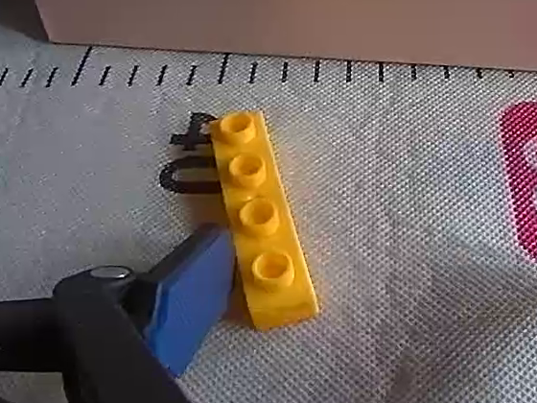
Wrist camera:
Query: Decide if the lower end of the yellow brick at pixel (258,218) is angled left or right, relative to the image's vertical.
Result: right
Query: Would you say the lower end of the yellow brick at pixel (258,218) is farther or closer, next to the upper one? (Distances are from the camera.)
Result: closer
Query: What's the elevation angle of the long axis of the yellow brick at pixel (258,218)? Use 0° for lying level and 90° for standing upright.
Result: 0 deg
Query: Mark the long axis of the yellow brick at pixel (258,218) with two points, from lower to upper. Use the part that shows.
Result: (284,324) and (235,111)
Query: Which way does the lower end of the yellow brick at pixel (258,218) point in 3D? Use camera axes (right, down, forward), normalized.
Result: [0.18, 0.75, -0.64]
